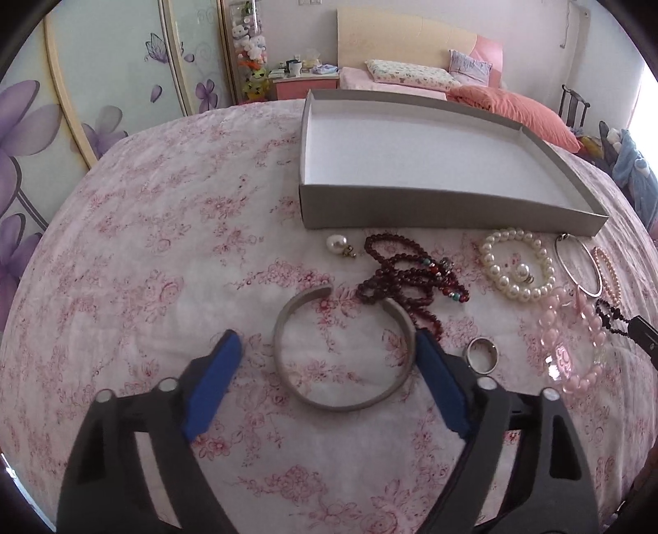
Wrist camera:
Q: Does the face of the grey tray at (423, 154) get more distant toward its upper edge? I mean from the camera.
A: yes
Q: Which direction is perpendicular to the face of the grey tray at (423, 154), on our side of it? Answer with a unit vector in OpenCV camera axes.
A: [0.00, -0.55, -0.84]
